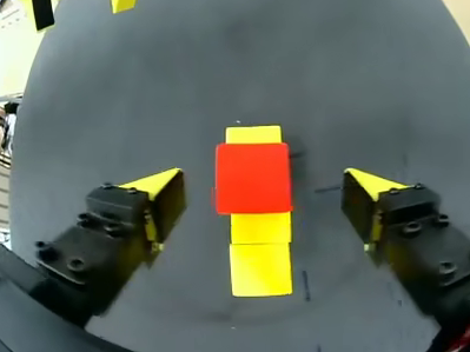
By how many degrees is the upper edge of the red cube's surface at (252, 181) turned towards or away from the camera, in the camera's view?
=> 5 degrees away
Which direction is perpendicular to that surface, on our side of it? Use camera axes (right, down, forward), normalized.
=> (-0.12, -0.11, -0.99)
